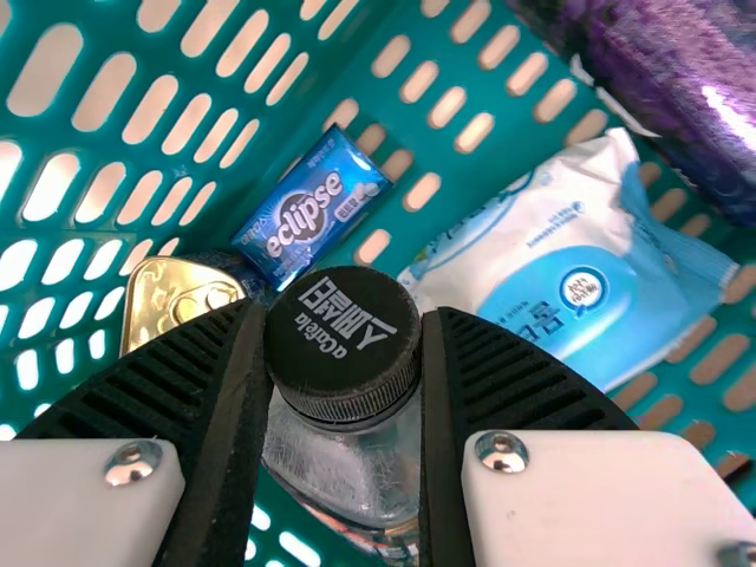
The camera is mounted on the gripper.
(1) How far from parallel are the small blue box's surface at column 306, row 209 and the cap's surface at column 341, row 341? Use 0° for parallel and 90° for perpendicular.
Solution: 51°
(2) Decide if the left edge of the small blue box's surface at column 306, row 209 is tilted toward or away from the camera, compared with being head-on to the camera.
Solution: away
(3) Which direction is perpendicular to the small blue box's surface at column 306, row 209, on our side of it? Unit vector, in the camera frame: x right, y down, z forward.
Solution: x=-0.12, y=0.23, z=-0.97
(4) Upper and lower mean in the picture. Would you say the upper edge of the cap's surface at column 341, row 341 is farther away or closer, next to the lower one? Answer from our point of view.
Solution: farther away
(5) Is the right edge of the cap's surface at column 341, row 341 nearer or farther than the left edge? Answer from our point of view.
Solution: nearer
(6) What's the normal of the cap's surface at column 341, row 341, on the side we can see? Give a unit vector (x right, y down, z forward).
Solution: x=-0.14, y=-0.61, z=-0.78
